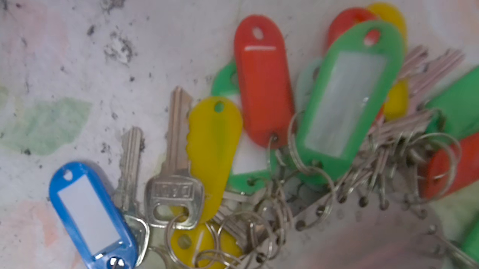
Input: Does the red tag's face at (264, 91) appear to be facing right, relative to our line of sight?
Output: Yes
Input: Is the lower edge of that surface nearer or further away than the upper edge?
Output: Nearer
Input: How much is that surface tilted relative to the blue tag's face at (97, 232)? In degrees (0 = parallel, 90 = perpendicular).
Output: 2 deg
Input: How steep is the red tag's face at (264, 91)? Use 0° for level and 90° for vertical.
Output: 5 deg
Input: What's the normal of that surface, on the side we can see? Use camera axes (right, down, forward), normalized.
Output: [0.28, -0.31, -0.91]
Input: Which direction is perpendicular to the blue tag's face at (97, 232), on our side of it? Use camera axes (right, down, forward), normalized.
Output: [0.30, -0.29, -0.91]
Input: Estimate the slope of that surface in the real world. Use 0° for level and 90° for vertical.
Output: 3 deg
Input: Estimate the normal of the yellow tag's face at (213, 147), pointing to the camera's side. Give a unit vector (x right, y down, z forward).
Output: [0.15, -0.24, -0.96]
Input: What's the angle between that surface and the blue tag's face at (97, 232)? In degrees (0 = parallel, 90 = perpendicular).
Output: 10 deg
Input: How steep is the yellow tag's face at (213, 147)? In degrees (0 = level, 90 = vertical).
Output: 9 deg
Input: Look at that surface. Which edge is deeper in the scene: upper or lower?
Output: The upper edge
